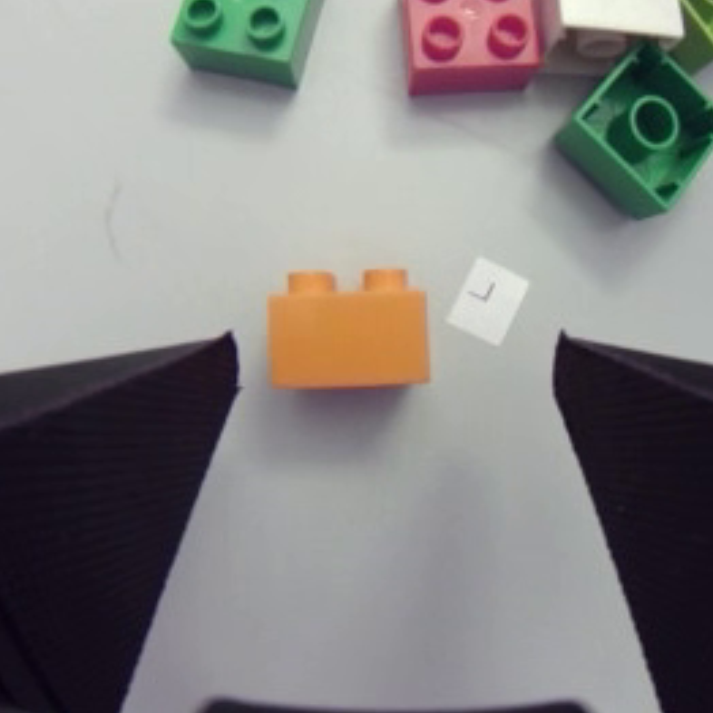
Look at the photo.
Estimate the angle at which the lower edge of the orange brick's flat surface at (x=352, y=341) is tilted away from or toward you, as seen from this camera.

5 deg away.

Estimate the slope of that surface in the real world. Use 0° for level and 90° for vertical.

0 deg.

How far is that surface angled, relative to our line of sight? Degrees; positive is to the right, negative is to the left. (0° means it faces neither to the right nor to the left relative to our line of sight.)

-2

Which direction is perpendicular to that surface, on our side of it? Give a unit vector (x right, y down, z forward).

x=-0.03, y=0.10, z=-0.99

